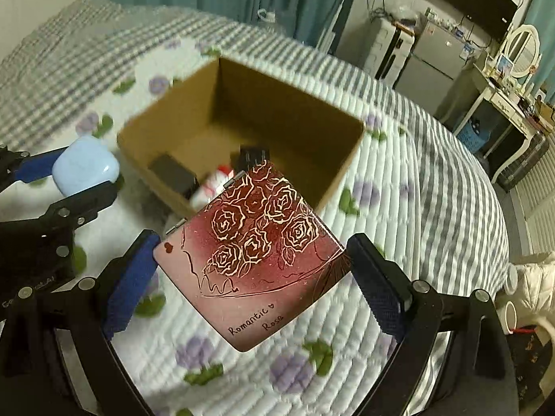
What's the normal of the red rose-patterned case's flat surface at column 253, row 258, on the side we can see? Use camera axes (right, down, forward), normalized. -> (0.10, -0.12, -0.99)
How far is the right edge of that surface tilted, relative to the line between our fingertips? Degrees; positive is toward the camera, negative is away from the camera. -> -1
